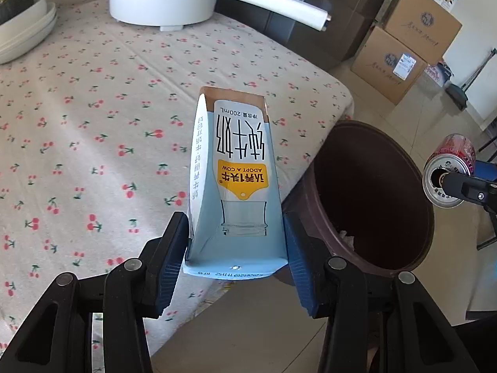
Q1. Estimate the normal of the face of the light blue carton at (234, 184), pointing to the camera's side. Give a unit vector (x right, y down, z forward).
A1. (0.29, -0.39, -0.87)

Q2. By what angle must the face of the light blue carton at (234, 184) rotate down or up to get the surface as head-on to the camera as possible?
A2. Turn it down by 24 deg.

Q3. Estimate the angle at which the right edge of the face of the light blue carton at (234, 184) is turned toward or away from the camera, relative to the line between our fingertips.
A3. Away from the camera by 14 deg.

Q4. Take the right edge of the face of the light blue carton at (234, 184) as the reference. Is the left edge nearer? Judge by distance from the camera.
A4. Yes.

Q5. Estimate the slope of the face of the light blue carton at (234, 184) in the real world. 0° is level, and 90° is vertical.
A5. 5 deg.

